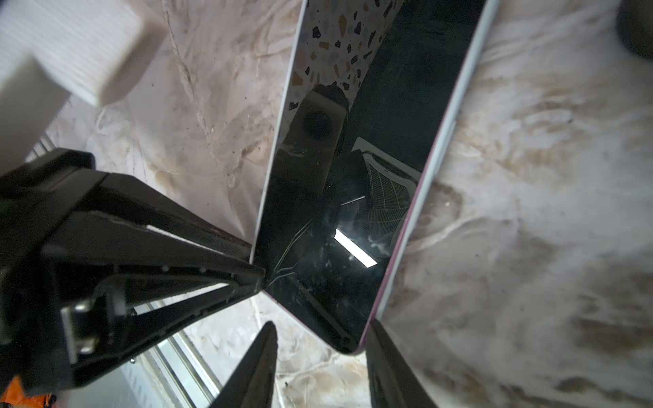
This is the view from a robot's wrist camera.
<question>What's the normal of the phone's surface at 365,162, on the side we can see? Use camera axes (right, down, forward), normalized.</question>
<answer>(-0.43, 0.08, -0.90)</answer>
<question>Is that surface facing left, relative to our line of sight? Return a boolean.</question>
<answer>True</answer>
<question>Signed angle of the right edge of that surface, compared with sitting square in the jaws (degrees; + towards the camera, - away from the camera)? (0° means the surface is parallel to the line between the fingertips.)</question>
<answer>27</answer>
